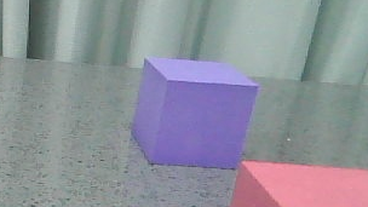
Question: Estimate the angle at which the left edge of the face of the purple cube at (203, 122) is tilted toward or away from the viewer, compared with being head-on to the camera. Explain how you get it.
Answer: Normal (right, down, forward): [0.27, 0.33, -0.90]
Result: 19° toward

